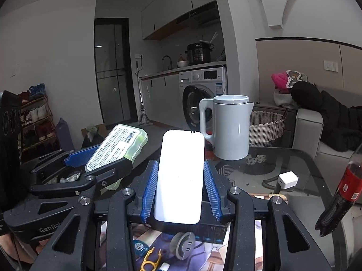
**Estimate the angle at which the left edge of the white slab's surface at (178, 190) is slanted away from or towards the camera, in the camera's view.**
1° away from the camera.

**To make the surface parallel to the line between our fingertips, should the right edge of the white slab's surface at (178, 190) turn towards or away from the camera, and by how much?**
0°.

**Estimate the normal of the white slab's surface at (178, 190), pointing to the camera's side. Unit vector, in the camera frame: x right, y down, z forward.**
(0.00, -0.47, -0.88)

